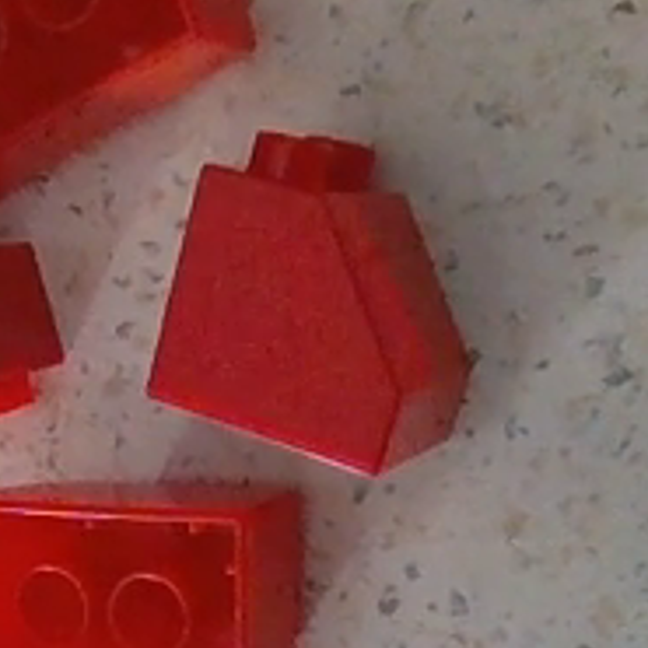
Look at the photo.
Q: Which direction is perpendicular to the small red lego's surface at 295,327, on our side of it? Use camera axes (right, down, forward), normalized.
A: x=-0.31, y=0.03, z=-0.95
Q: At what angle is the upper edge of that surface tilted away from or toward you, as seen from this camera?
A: 2 degrees toward me
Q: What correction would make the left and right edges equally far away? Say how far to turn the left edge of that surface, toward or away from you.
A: turn it 19 degrees toward me
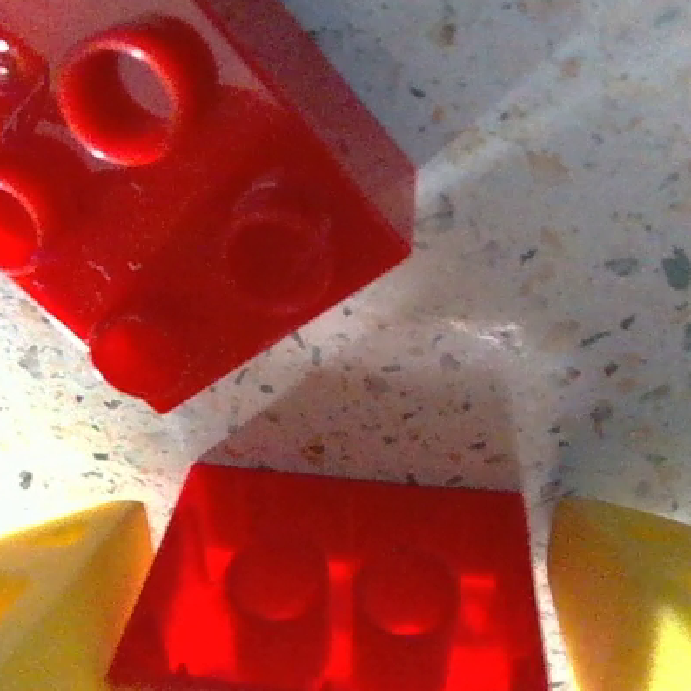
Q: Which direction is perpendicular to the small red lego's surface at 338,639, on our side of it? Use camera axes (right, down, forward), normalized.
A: x=0.00, y=-0.80, z=-0.60
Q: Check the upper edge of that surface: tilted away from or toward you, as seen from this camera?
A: away from me
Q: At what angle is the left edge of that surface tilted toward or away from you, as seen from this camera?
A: 0 degrees
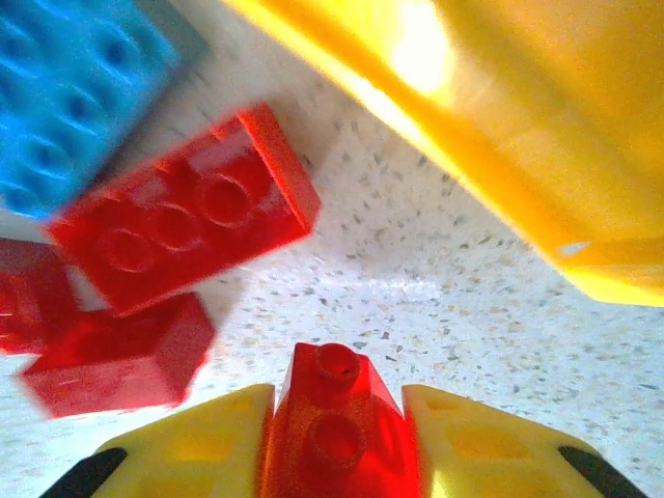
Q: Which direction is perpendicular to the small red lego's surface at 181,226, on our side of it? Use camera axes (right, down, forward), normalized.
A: x=-0.15, y=0.40, z=-0.91
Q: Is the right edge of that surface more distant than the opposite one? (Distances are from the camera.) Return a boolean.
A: false
